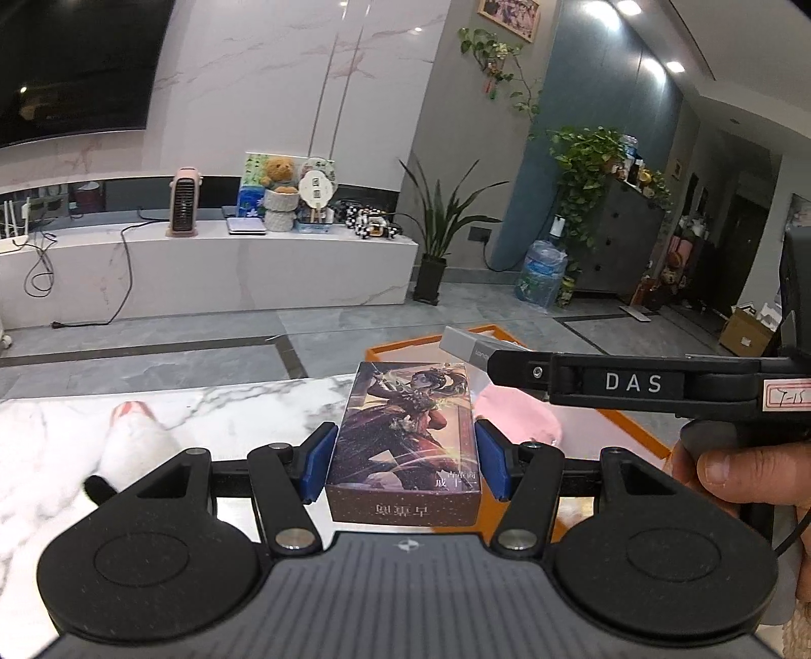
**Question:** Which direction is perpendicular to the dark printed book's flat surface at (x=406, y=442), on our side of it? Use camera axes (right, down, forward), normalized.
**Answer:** x=0.02, y=-0.90, z=-0.43

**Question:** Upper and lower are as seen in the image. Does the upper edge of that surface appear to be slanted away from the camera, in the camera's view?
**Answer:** Yes.

